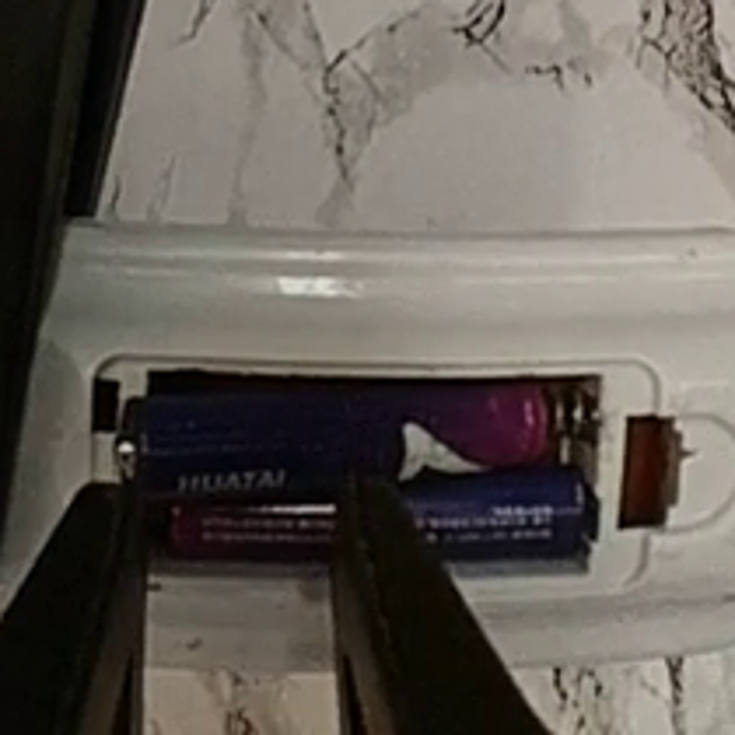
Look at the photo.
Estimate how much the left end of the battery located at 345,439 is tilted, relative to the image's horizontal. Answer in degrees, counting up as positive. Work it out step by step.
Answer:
Ends: left 120,454; right 568,413
Result: -5
